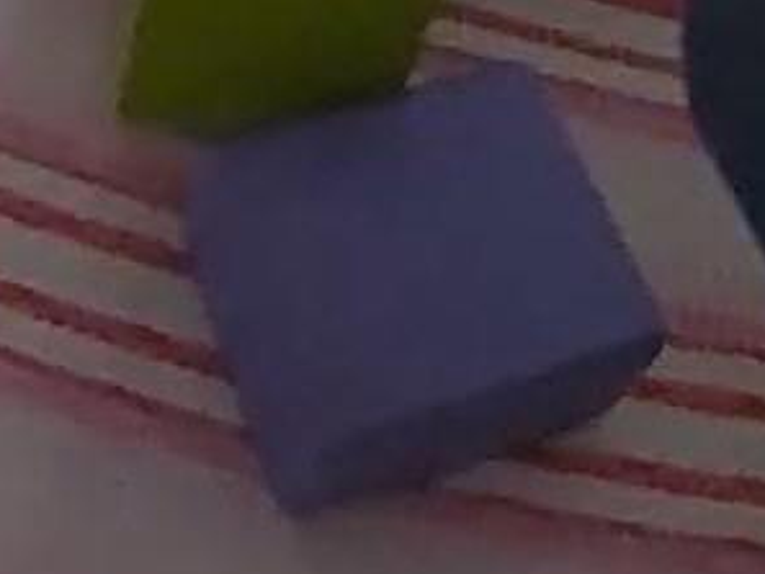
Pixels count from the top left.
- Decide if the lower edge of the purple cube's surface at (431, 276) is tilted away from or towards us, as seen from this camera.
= Towards us
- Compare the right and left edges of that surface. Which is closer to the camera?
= The left edge
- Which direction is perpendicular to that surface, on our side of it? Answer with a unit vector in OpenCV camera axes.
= x=0.20, y=-0.43, z=-0.88
